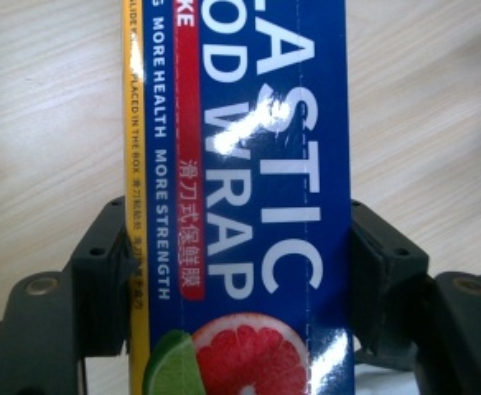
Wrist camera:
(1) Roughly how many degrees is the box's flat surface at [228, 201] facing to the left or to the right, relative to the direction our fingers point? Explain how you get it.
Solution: Normal (right, down, forward): [0.20, -0.06, -0.98]
Fingers: [-0.12, -0.30, 0.95]
Result: 5 degrees right
